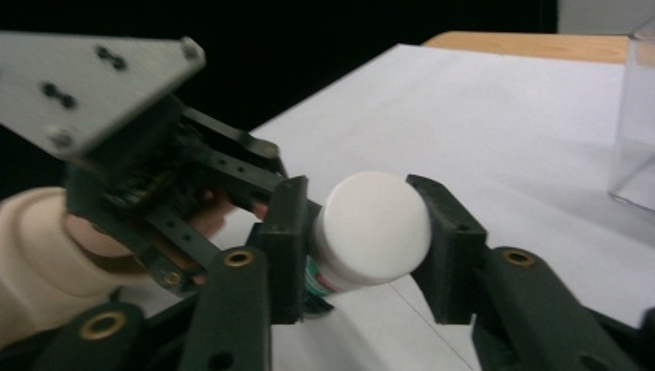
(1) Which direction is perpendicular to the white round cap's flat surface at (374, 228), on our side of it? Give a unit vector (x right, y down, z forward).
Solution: (0.08, -0.38, -0.92)
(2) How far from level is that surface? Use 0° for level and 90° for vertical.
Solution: 40 degrees.
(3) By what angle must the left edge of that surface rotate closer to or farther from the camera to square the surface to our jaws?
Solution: Turn it farther from the camera by 4 degrees.
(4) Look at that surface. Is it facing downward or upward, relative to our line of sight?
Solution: Up.
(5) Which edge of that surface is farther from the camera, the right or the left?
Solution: Right.
